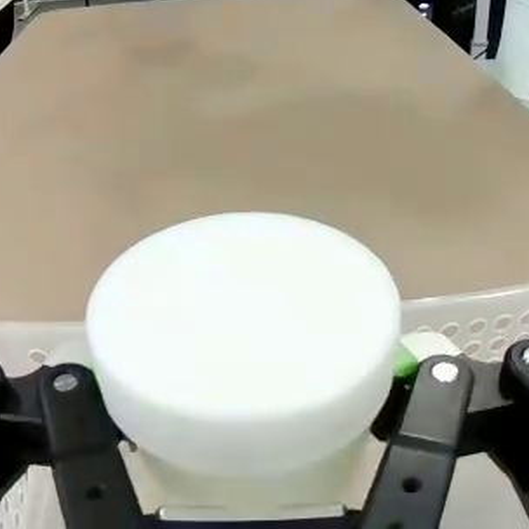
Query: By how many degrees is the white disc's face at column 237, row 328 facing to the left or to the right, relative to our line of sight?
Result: 4 deg left.
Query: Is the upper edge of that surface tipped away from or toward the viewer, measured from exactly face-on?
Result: Away.
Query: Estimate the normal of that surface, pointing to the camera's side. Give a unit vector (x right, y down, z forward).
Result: (-0.03, -0.77, -0.63)
